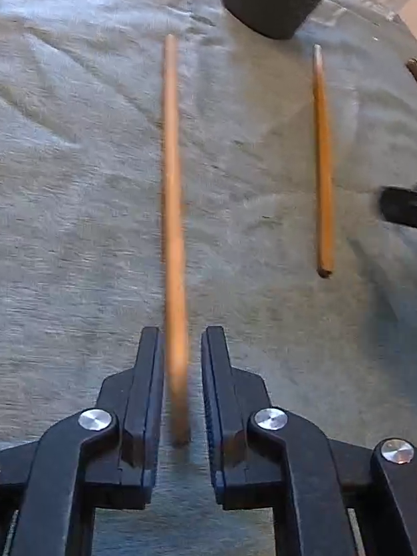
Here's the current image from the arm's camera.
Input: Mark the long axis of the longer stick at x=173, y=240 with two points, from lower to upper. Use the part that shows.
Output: x=179, y=445 and x=168, y=34
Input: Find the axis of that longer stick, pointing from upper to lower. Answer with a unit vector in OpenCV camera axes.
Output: [0.06, 0.93, -0.37]
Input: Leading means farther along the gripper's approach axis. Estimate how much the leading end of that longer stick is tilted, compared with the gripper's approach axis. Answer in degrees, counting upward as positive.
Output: 46
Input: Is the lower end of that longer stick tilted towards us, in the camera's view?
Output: yep
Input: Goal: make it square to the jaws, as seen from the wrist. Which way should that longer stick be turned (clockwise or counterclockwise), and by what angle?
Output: turn it 3 deg CW
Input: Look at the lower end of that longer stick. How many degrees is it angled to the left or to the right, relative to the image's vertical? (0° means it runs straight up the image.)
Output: 1 deg right
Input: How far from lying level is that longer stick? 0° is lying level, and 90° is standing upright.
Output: 1 deg
